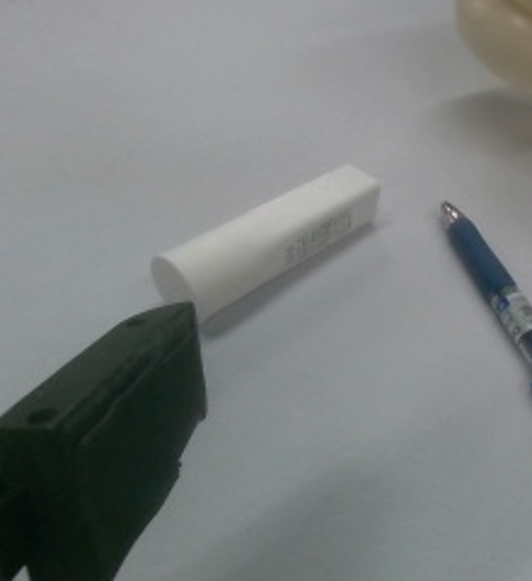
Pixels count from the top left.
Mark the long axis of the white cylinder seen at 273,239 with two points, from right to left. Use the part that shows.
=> 378,182 and 162,300
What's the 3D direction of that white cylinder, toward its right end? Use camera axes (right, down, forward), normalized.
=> (0.74, -0.47, 0.49)
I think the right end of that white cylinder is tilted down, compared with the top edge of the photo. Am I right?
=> Nope.
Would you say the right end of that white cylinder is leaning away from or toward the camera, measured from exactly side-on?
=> Away.
